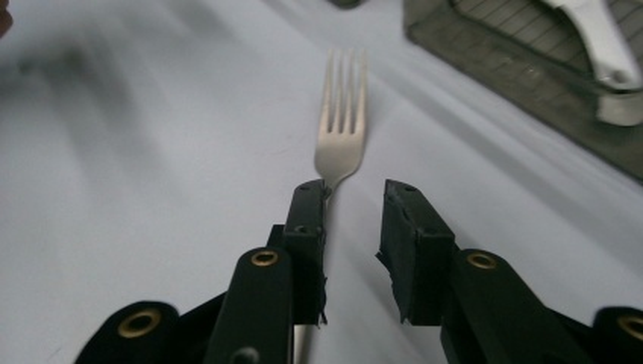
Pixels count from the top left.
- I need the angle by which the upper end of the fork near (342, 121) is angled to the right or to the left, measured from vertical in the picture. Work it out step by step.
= Ends: upper (351, 49); lower (333, 188)
Result: To the right by 7°.
